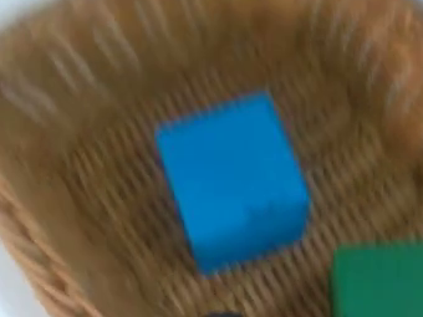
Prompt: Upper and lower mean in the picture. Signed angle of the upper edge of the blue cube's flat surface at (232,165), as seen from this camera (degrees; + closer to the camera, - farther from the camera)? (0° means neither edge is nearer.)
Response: -20

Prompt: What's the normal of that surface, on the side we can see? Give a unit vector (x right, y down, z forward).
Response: [-0.07, -0.36, -0.93]

